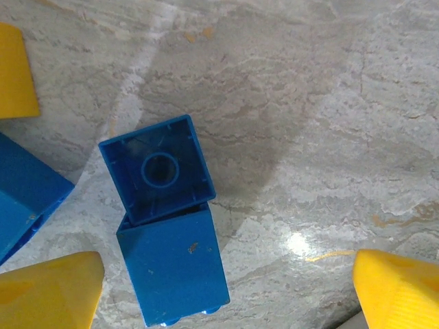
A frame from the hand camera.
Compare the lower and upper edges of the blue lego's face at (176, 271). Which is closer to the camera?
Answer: Upper
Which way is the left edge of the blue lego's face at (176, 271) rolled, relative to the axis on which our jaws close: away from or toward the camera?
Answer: Toward
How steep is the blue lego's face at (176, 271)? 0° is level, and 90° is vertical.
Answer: 1 deg
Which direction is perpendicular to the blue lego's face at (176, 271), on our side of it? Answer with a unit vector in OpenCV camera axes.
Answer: x=0.14, y=0.19, z=-0.97
